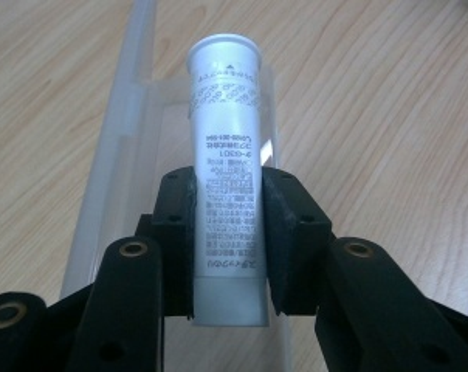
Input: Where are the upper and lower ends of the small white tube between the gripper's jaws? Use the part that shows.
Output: (225, 34) and (231, 325)
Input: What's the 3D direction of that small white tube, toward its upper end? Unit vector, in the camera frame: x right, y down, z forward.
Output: (-0.02, -0.96, 0.27)
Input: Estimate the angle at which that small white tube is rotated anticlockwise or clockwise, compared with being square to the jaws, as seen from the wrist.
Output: 0°
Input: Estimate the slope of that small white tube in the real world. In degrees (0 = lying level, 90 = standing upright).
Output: 13°
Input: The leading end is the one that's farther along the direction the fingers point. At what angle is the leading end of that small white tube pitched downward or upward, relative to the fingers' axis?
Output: up by 56°
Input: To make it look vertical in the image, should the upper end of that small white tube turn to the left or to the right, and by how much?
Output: turn it right by 1°
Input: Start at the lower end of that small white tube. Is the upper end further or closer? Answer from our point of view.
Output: further
